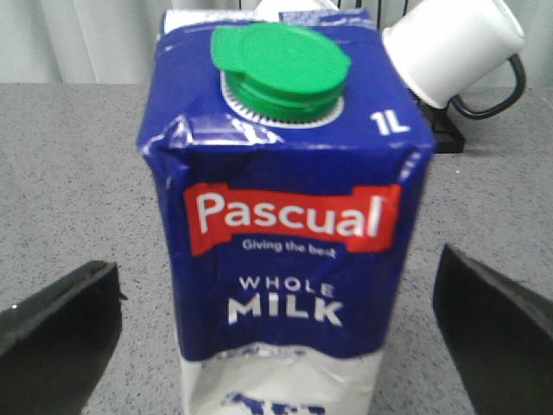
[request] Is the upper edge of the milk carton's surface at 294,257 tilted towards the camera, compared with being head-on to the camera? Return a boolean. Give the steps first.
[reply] Normal (right, down, forward): (-0.02, 0.60, -0.80)
Result: True
